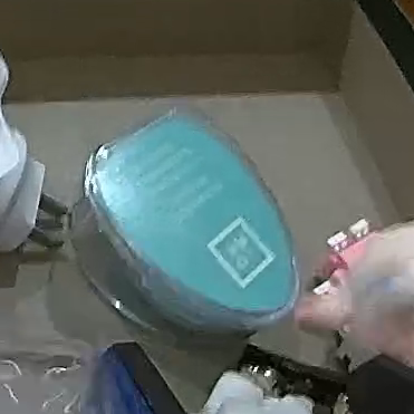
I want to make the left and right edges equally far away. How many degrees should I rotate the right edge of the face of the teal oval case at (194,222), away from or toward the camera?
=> Turn it 24 deg toward the camera.
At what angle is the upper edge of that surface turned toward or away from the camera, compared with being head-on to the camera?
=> 27 deg away from the camera.
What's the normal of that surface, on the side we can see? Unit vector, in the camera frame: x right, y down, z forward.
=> x=0.39, y=-0.45, z=-0.81
